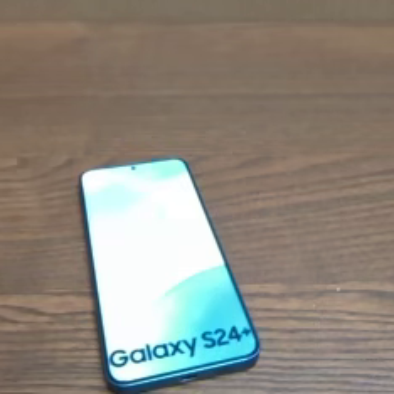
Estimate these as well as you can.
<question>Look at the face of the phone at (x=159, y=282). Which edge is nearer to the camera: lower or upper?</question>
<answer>Lower.</answer>
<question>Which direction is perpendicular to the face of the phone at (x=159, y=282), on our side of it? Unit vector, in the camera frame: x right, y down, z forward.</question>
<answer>(0.03, -0.75, -0.66)</answer>
